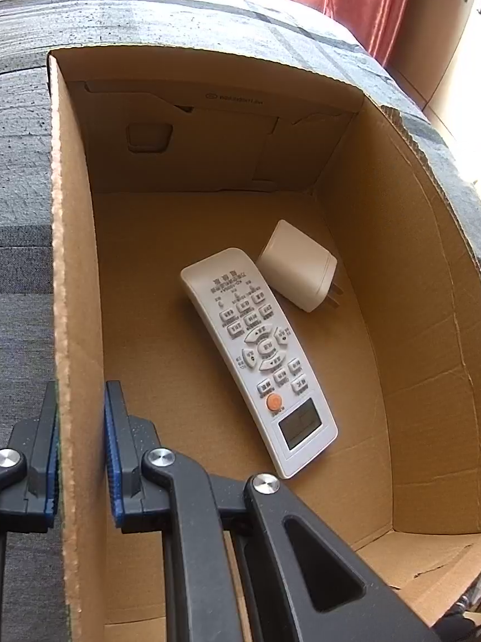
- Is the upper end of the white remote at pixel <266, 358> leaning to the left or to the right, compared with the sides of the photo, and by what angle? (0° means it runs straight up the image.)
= Left by 26°
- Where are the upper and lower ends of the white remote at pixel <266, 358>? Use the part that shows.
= <208, 253> and <311, 466>
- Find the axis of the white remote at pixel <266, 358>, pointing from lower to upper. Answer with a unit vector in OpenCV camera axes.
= [-0.49, -0.87, 0.05]
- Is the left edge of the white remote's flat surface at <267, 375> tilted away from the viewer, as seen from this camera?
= No
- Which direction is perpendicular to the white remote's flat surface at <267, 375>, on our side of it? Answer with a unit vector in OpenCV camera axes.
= [0.43, -0.29, -0.86]
